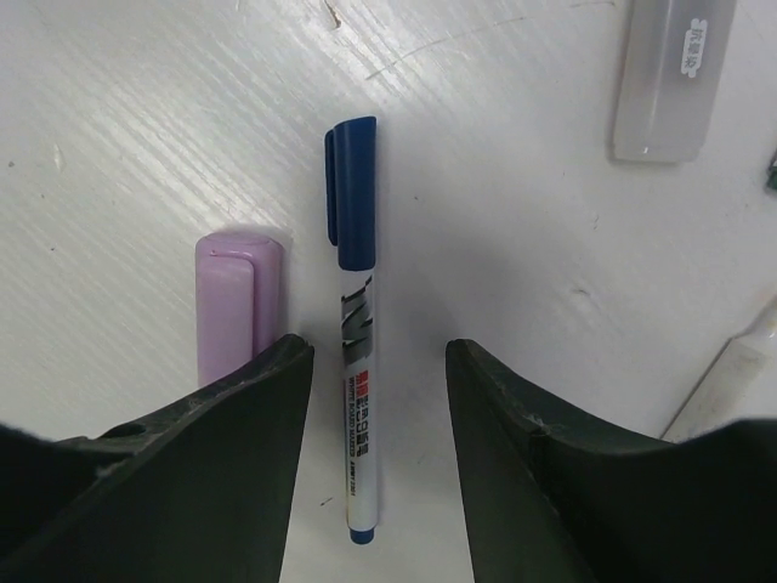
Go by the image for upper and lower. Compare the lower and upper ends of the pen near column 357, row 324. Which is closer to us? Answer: upper
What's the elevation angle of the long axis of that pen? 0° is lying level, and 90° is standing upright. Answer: 0°
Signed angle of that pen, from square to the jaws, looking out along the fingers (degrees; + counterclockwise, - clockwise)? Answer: 2
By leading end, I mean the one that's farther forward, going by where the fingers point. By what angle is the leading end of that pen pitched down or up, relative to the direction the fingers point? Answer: 57° up
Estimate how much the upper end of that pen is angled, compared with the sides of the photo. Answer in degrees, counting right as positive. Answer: -2
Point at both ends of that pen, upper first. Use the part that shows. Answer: column 349, row 117 and column 365, row 543
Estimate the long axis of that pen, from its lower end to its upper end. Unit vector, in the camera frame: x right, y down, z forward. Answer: (-0.02, -0.96, -0.29)
